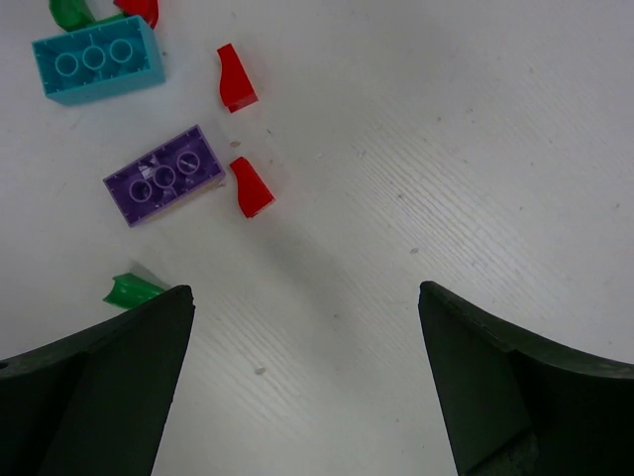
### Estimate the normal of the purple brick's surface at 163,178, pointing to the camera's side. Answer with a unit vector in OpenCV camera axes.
(0.01, 0.05, -1.00)

